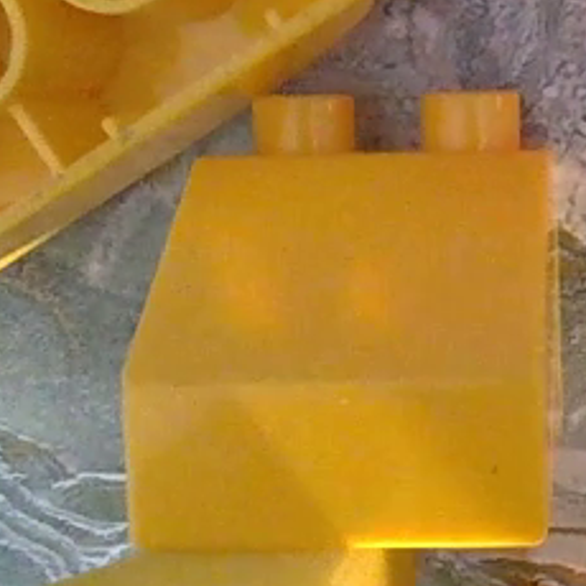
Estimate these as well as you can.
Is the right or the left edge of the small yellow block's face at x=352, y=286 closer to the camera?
right
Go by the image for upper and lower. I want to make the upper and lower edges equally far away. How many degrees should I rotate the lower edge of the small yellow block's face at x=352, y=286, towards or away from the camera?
turn it 42 degrees away from the camera
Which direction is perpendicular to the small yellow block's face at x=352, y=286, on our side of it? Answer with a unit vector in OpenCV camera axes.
[-0.22, -0.66, -0.72]
